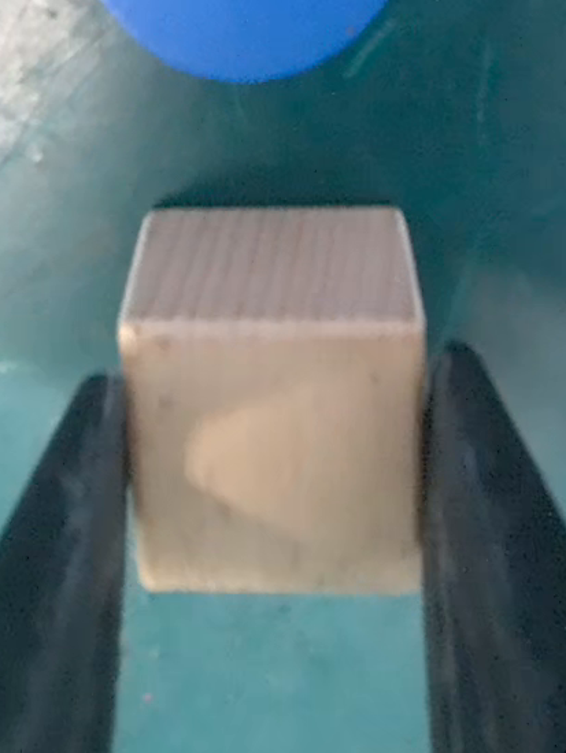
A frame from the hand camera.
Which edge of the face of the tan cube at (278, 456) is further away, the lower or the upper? Lower.
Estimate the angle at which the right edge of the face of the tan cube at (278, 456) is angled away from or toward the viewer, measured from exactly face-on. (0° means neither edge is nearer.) 0°.
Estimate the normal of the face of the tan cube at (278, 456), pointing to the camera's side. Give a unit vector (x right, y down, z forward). x=0.01, y=0.56, z=-0.83
